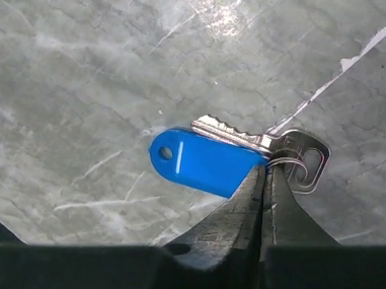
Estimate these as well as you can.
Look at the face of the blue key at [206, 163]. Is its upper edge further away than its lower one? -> no
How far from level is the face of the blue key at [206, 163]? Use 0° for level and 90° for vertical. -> 5°
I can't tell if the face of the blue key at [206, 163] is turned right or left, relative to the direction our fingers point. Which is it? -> left
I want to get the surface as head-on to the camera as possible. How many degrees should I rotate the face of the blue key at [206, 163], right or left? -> turn it right by 19°
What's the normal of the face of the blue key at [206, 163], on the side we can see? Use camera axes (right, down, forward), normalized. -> x=-0.33, y=0.33, z=-0.88
